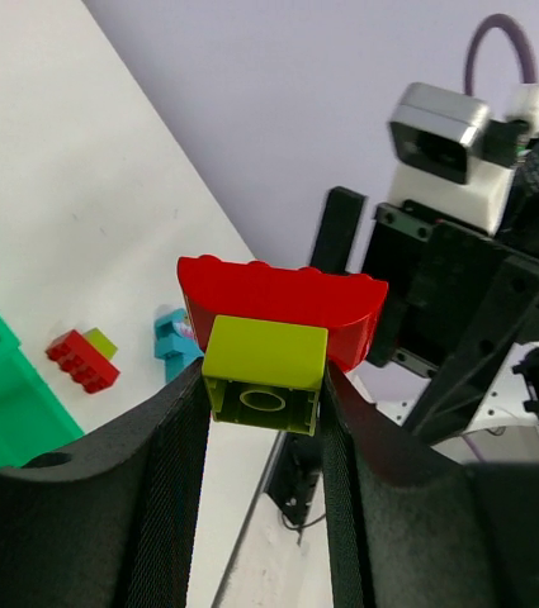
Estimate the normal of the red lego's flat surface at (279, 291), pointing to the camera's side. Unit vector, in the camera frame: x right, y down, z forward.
(-0.02, -0.49, -0.87)
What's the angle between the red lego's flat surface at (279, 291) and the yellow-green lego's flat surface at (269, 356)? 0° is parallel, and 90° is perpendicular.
2°
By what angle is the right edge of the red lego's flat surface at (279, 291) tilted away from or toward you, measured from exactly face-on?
0°
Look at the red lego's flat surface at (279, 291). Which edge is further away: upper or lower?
the upper edge
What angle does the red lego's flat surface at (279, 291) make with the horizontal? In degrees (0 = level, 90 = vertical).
54°
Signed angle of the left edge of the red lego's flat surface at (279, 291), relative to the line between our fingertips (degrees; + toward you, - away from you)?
0
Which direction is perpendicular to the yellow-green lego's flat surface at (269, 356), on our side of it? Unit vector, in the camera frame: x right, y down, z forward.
(-0.01, -0.53, -0.85)
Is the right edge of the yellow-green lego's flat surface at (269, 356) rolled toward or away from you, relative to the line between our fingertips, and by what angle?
1° away from me
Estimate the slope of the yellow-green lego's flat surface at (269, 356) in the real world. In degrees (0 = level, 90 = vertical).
53°
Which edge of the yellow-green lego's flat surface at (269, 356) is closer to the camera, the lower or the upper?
the lower edge
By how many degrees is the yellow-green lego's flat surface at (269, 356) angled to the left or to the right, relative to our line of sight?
1° to the left
